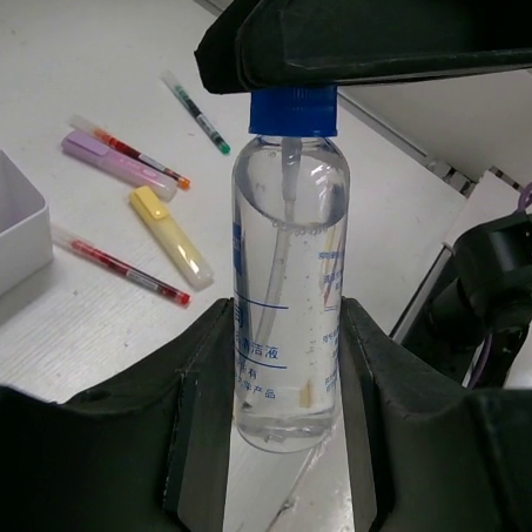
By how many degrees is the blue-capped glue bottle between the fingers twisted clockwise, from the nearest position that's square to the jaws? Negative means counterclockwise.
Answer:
3
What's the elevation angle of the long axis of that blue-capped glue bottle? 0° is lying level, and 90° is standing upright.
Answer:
45 degrees
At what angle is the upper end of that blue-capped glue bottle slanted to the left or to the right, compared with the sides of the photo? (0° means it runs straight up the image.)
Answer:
to the right by 2 degrees
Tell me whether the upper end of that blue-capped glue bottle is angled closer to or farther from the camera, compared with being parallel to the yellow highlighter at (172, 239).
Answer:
closer to the camera
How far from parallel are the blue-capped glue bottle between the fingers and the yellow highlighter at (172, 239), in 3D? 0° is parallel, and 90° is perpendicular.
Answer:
46 degrees
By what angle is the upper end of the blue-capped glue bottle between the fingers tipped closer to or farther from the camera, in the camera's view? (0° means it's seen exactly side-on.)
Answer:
closer to the camera by 16 degrees
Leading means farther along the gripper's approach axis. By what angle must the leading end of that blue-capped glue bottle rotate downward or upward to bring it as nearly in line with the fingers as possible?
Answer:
turn it downward by 51 degrees
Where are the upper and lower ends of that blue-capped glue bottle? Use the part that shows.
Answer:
(296, 86) and (285, 451)
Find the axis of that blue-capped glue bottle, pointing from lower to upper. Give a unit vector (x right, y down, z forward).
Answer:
(0.02, -0.97, -0.24)
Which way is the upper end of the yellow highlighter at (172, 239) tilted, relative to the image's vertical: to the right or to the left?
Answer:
to the left
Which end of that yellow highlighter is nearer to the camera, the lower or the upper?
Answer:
the lower end
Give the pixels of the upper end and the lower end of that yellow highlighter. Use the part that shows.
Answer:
(136, 189) and (207, 286)
